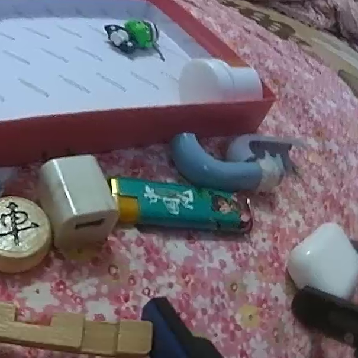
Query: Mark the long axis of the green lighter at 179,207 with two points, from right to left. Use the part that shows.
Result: 252,215 and 105,200
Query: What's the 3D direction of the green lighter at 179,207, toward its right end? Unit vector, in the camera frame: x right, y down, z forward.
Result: x=0.90, y=0.11, z=0.43
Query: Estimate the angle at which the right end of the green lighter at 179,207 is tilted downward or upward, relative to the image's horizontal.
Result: 6 degrees down.
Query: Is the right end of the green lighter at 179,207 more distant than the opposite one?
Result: Yes.
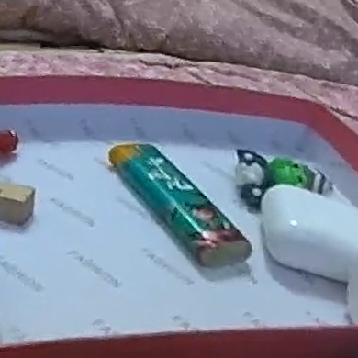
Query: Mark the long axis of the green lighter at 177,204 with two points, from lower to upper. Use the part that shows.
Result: 234,269 and 118,141
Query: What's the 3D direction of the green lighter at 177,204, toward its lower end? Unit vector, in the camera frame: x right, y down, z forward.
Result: x=0.49, y=0.53, z=-0.69
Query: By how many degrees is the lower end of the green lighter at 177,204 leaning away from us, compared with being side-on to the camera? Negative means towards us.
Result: -43
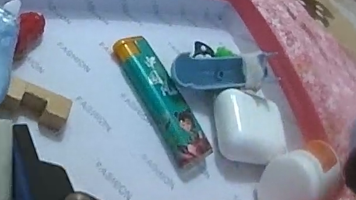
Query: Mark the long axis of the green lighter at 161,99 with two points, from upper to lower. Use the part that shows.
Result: 122,36 and 196,163
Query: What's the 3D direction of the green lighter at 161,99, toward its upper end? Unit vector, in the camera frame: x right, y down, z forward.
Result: x=-0.53, y=-0.82, z=0.22
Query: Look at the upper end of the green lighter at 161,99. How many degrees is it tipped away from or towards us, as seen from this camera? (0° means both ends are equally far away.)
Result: 15 degrees away.
